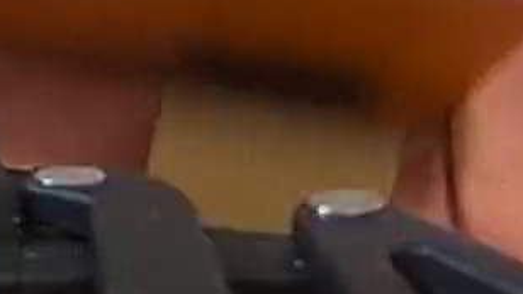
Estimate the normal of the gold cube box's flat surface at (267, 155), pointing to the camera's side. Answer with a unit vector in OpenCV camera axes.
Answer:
[0.10, -0.21, -0.97]
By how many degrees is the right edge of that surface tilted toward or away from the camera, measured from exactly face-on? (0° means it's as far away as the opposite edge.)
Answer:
6 deg away.
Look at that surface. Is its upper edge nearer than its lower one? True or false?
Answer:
False.
